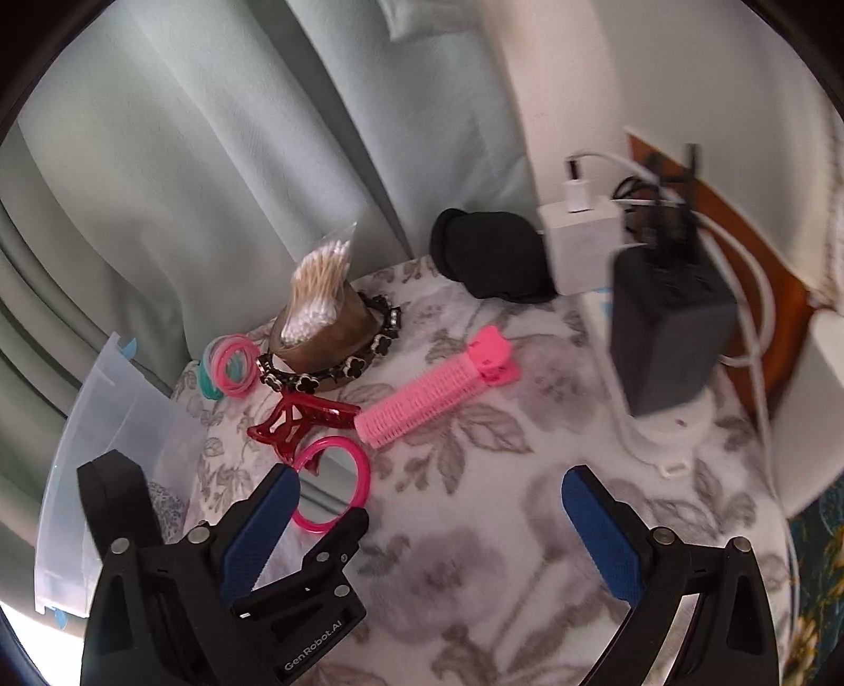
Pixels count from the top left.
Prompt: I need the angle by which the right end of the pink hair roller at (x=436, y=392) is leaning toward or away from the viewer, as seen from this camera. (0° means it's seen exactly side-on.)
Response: Toward by 5 degrees

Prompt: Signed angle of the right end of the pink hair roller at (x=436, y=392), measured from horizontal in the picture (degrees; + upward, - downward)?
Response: 30

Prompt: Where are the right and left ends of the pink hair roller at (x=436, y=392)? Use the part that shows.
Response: (x=512, y=347) and (x=360, y=437)

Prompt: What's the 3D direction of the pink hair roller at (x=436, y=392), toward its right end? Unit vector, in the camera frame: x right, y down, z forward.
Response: [0.86, -0.51, -0.05]

